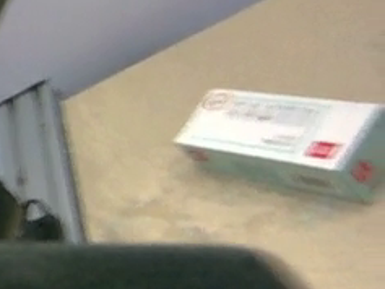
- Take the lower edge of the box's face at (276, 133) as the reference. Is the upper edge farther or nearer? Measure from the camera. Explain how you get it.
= Normal (right, down, forward): [-0.45, -0.62, -0.64]
Result: Farther
